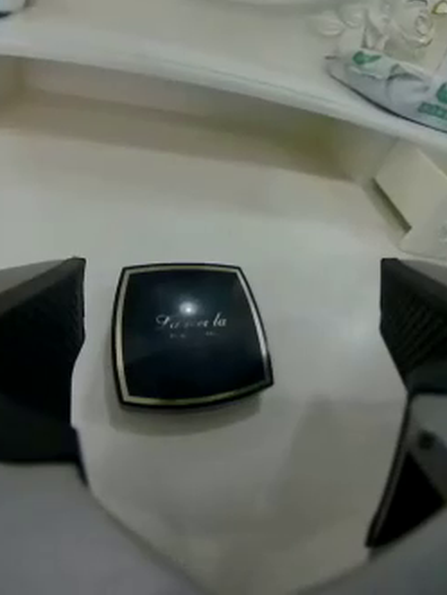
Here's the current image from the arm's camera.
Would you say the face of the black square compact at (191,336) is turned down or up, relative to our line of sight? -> Up
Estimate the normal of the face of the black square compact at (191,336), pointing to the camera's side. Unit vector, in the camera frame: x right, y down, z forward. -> [0.20, -0.39, -0.90]
